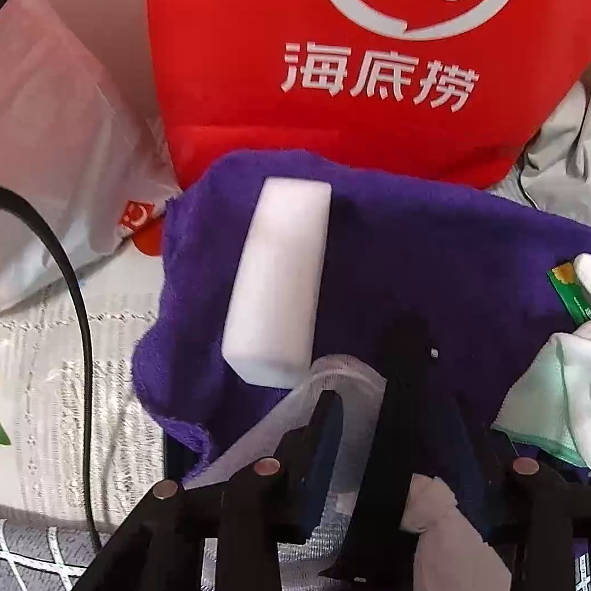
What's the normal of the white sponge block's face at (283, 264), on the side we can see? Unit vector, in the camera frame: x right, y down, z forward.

x=0.00, y=-0.42, z=-0.91

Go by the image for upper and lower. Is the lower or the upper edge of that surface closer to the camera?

lower

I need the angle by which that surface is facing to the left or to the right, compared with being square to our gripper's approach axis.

right by 18 deg

